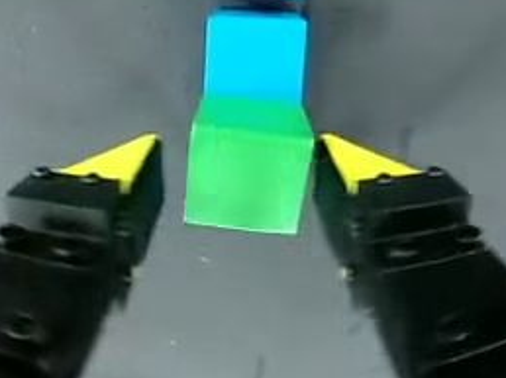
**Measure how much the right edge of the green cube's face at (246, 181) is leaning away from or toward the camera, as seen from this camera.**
0°

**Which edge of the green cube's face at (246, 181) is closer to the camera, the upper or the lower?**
upper

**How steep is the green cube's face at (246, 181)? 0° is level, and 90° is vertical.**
0°

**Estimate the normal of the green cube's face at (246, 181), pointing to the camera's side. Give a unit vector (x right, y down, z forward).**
[0.01, 0.46, -0.89]

